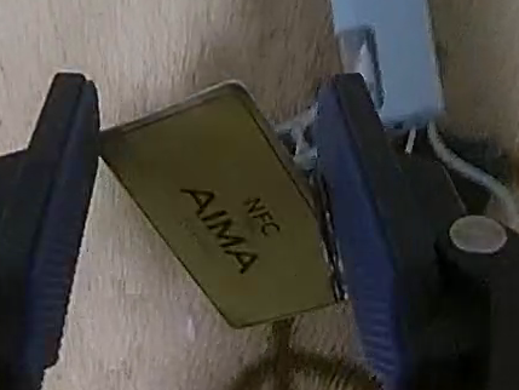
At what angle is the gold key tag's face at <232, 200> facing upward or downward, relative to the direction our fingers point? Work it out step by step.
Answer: Normal (right, down, forward): (-0.07, 0.54, -0.84)
Fingers: (-0.07, -0.61, 0.79)
Result: 5 degrees upward
